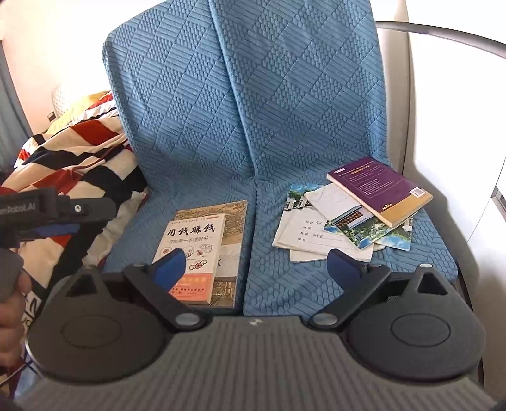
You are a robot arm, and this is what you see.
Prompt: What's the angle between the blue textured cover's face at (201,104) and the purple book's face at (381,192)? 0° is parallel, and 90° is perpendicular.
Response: 86 degrees

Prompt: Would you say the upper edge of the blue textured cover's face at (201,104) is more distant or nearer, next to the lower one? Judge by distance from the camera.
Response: nearer

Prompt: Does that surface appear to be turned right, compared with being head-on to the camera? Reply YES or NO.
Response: NO

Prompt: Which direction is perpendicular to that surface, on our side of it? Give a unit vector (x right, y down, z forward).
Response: x=-0.16, y=0.60, z=-0.78

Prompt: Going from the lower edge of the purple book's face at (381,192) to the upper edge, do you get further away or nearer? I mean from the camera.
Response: further away

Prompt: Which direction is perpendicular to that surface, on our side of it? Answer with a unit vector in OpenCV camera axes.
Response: x=-0.20, y=-0.75, z=-0.63

